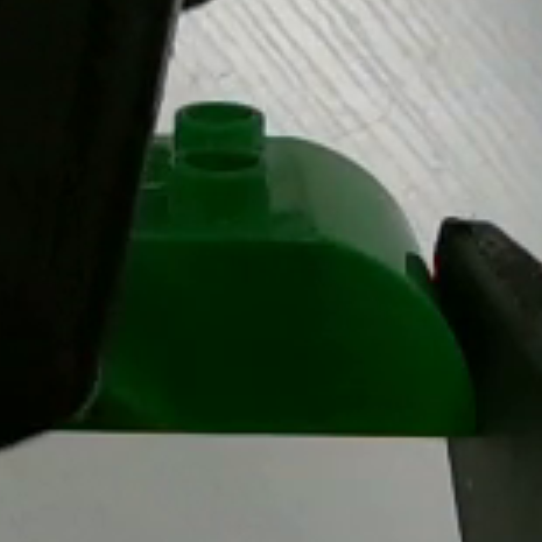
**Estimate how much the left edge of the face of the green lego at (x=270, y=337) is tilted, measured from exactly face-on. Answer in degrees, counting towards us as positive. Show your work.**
Normal (right, down, forward): [0.05, 0.41, -0.91]
Result: 3

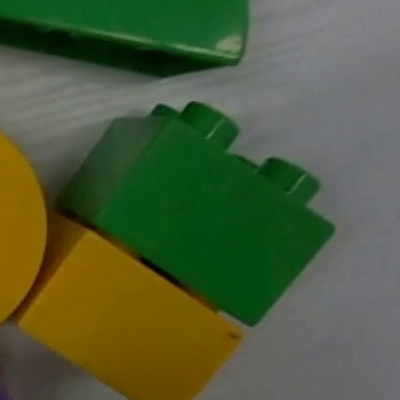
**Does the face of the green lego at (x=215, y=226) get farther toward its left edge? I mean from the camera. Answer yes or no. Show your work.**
Normal (right, down, forward): [0.34, 0.10, -0.93]
Result: No.

